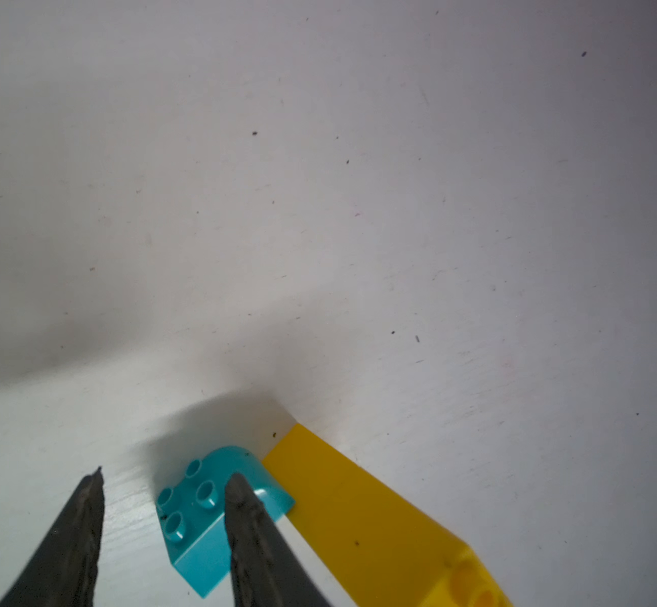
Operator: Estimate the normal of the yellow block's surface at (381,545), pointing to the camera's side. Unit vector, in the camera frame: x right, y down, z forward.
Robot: x=-0.56, y=-0.69, z=-0.46
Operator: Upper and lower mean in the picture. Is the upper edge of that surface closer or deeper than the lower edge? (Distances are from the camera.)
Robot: Deeper.
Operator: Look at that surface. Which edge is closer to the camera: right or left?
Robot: Right.
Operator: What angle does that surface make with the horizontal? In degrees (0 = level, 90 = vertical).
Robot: 89°.
